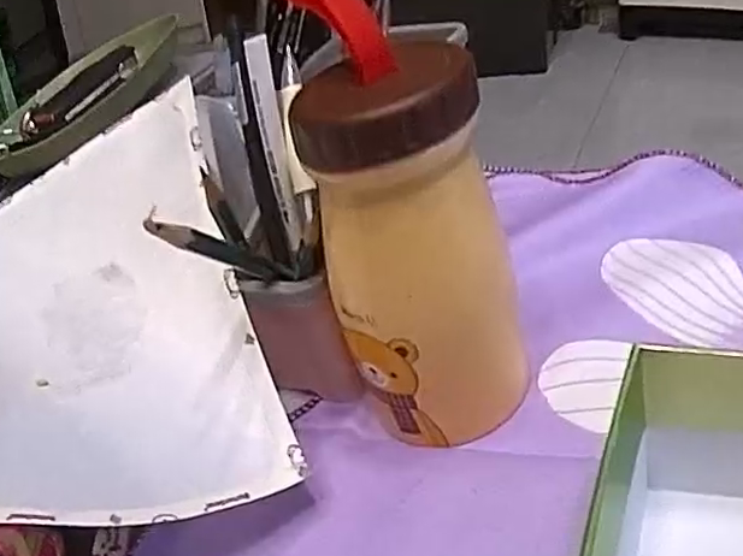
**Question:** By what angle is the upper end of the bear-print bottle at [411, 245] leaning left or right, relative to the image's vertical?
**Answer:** left by 13°

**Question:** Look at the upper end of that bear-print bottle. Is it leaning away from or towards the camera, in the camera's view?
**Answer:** towards the camera

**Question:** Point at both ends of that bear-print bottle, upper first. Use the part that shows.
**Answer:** [374, 45] and [466, 442]

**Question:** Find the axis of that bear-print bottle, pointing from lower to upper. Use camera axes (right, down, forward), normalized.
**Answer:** [-0.27, -0.82, -0.51]

